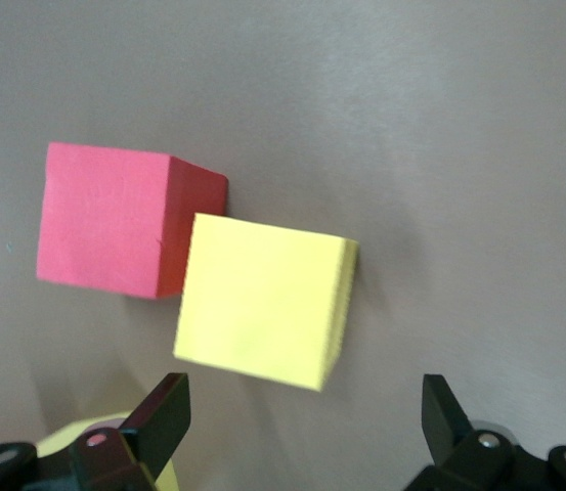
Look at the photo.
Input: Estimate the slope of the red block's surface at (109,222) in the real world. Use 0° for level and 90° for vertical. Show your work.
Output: Normal (right, down, forward): x=-0.27, y=0.01, z=-0.96
Up: x=-0.27, y=0.01, z=-0.96
Result: 0°
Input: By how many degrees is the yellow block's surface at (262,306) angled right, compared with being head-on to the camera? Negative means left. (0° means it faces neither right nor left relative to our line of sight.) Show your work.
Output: Normal (right, down, forward): x=-0.26, y=0.00, z=-0.97
Result: -18
